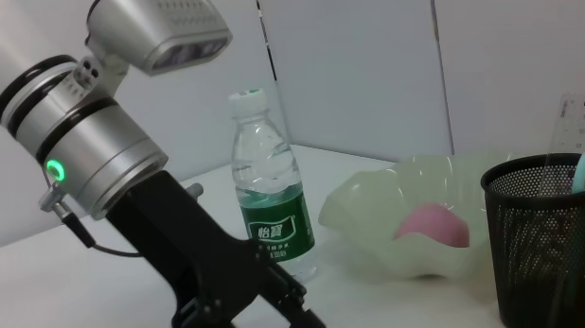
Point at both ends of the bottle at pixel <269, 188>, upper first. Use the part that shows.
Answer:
<239, 92> and <299, 284>
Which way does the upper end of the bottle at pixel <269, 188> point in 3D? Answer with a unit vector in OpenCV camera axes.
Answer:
(-0.28, -0.95, -0.15)
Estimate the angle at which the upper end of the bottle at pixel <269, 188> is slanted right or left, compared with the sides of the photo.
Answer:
17° left.
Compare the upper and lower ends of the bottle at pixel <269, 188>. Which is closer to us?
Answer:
Upper.
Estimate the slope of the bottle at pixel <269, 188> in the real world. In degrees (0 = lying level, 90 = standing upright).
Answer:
82°.
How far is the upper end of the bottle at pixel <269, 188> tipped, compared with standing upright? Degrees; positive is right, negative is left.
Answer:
-4
